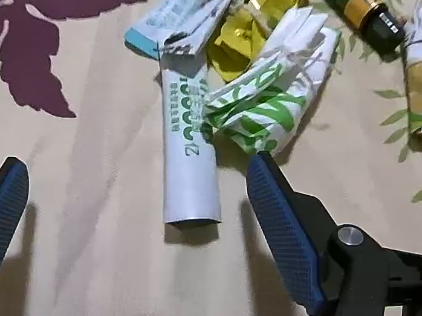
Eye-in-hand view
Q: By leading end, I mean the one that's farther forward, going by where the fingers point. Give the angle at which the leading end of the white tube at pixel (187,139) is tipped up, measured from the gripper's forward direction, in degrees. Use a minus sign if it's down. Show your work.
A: Ends: upper (182,51); lower (191,226)
Axis, lower to upper (right, down, forward): (-0.08, -0.87, 0.49)
Fingers: (-0.19, -0.48, 0.85)
Result: 31
